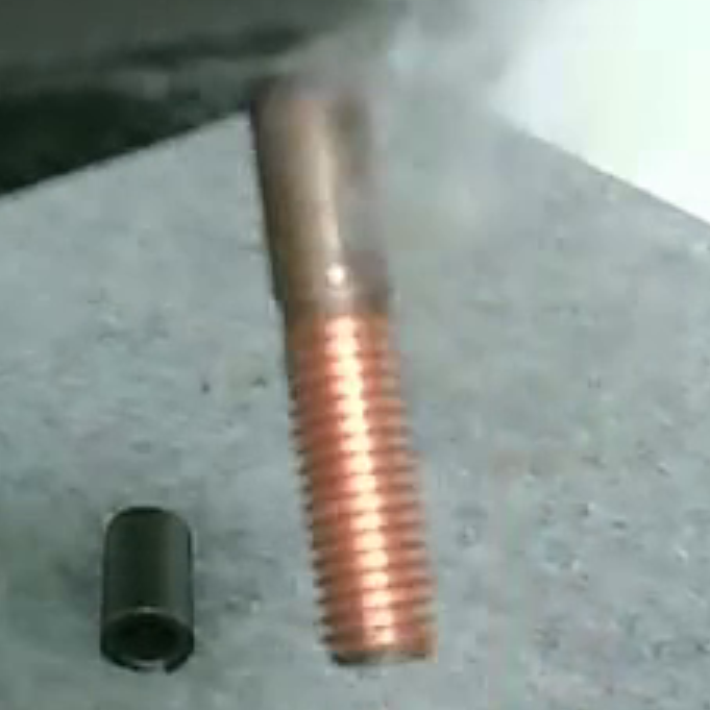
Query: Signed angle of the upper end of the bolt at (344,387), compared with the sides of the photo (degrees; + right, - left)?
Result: -7
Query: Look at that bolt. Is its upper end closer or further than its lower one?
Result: Further.
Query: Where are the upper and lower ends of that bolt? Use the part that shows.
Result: (305,81) and (380,664)
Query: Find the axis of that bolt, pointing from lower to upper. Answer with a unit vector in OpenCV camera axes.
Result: x=-0.11, y=-0.95, z=0.29
